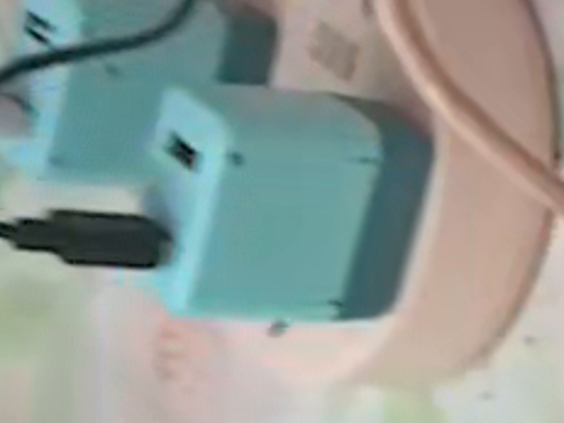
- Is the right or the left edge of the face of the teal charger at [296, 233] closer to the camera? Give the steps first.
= Normal (right, down, forward): x=0.43, y=0.34, z=-0.84
Result: Left.
